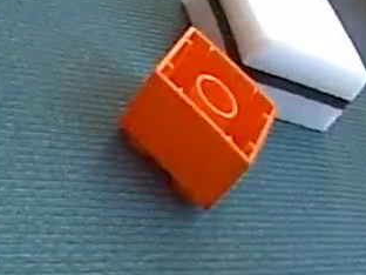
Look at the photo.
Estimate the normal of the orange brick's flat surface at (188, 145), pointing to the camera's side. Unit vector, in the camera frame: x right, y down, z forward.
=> (-0.34, 0.41, -0.85)
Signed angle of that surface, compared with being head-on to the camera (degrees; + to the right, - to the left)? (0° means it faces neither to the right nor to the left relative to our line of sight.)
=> -21
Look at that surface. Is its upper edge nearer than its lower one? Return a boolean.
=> True
